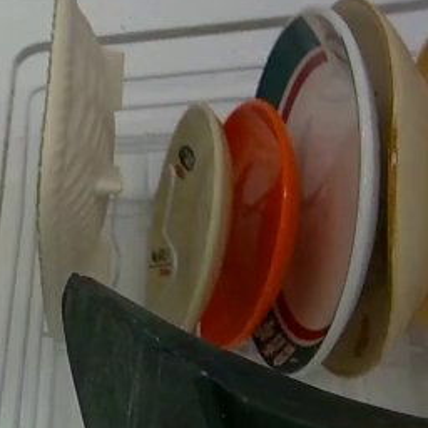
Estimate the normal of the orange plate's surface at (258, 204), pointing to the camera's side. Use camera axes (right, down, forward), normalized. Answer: [-0.90, -0.20, -0.38]
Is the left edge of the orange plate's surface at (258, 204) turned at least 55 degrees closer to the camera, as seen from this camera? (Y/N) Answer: N
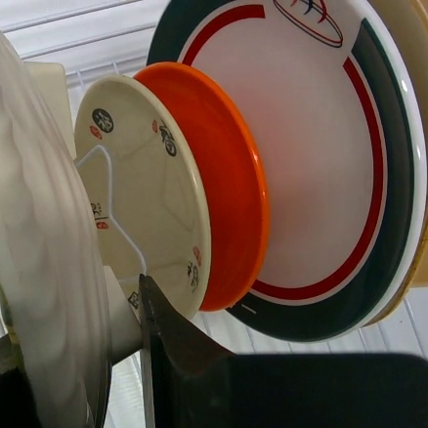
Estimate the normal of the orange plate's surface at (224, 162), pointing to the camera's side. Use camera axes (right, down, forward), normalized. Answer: [-0.67, 0.21, -0.72]
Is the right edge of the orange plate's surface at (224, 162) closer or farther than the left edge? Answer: closer
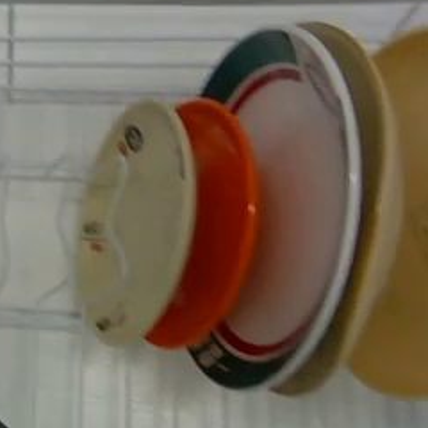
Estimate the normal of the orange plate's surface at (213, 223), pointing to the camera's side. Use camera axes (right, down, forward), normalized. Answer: [-0.80, -0.17, -0.58]
